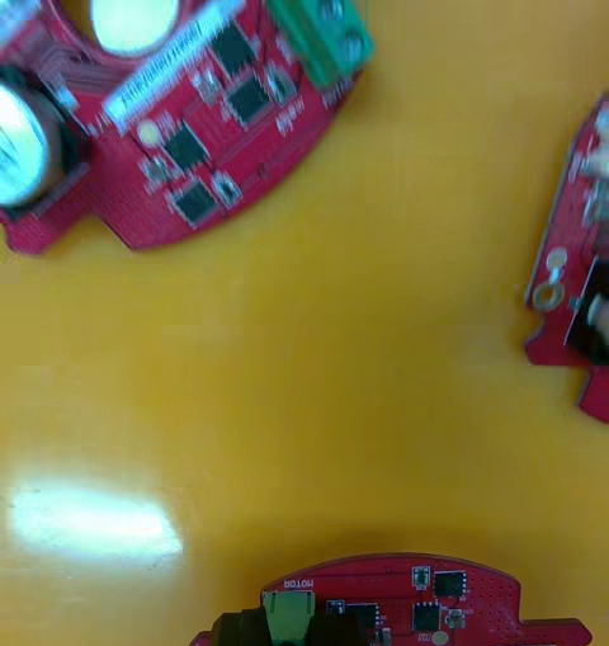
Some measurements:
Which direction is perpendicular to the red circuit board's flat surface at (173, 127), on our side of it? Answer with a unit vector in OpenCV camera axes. (0.14, 0.34, -0.93)
